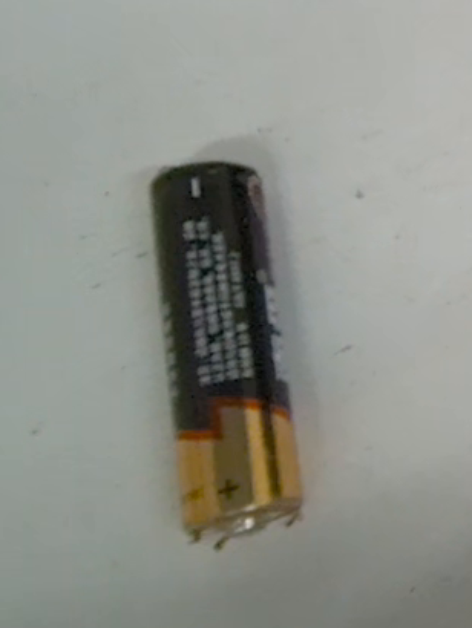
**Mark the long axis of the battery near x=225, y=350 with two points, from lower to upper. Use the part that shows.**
x=247, y=540 and x=204, y=162

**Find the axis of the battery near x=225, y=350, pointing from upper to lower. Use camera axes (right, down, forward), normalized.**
[0.13, 0.95, -0.27]

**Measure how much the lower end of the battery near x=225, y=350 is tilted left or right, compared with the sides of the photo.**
6 deg right.

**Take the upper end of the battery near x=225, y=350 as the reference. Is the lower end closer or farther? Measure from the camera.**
Closer.

